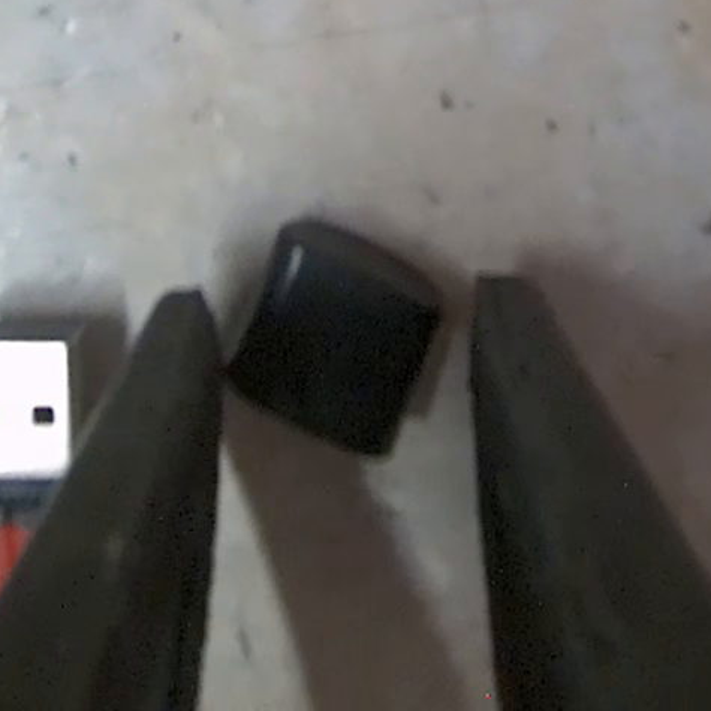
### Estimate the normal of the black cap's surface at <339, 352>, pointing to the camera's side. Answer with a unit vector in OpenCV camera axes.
x=-0.07, y=0.43, z=-0.90

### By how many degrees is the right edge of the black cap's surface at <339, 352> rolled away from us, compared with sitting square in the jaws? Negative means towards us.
-5

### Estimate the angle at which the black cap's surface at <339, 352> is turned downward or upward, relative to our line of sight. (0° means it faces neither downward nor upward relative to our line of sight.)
Down by 25°

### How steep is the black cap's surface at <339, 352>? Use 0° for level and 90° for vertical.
1°

